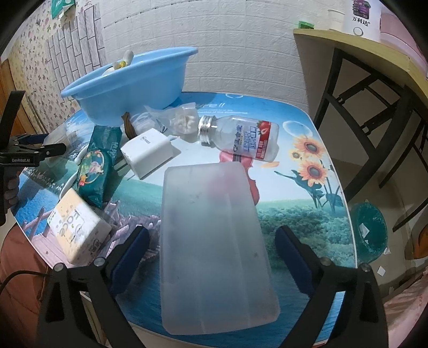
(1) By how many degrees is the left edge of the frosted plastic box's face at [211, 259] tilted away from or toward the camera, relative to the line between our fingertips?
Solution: 1 degree away from the camera
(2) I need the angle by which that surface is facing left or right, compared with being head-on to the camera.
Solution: 1 degree left
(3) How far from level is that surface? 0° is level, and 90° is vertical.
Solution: 0 degrees
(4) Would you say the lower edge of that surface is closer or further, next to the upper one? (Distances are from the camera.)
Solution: closer
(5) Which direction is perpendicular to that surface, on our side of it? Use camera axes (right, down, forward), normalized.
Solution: x=0.00, y=-0.67, z=-0.75
